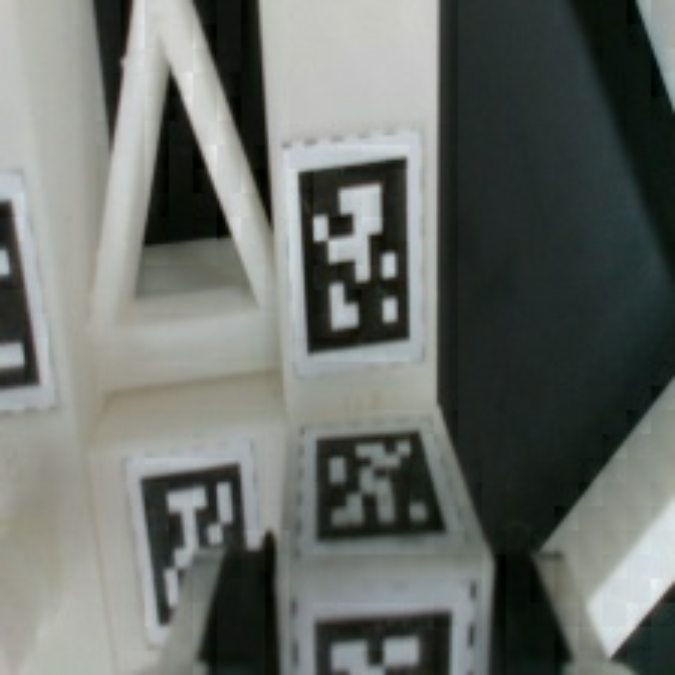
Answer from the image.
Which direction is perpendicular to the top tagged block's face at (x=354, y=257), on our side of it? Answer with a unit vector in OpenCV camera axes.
[0.05, 0.30, -0.95]

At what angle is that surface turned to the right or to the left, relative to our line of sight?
5 degrees to the right

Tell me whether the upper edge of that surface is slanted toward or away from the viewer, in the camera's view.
Toward the viewer

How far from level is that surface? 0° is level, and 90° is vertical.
2 degrees

